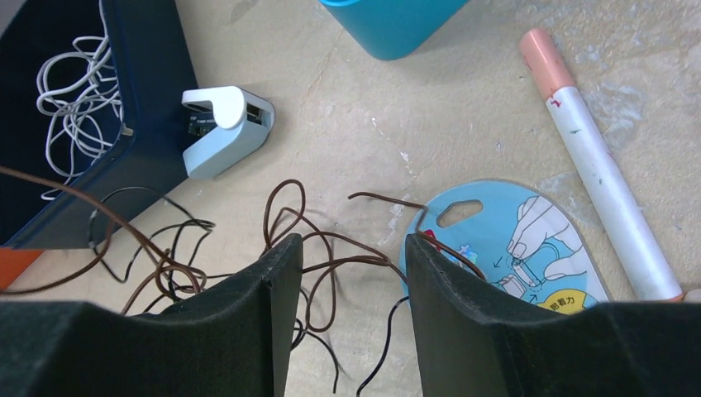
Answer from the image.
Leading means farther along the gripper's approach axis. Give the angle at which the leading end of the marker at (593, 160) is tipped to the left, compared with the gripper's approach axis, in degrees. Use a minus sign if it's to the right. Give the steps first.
Ends: upper (528, 32); lower (665, 302)
Axis, lower to upper (right, down, forward): [-0.29, -0.92, 0.26]
Fingers: [0.01, -0.77, 0.64]
Result: 19
